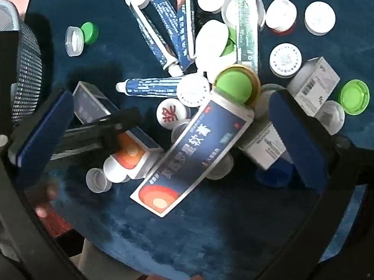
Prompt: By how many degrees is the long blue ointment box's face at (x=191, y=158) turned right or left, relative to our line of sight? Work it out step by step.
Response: Normal (right, down, forward): x=-0.25, y=0.36, z=-0.90
Result: 15° left

